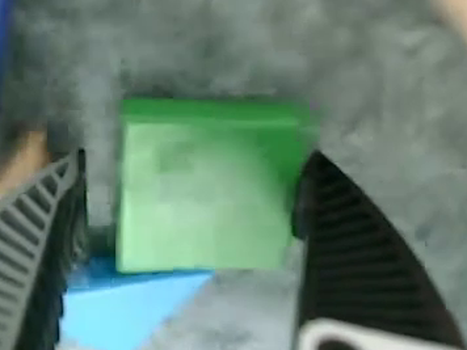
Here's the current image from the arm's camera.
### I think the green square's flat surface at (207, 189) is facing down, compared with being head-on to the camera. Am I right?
Yes

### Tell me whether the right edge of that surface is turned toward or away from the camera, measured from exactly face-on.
Away

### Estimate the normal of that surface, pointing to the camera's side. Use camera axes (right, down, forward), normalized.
[0.19, 0.54, -0.82]

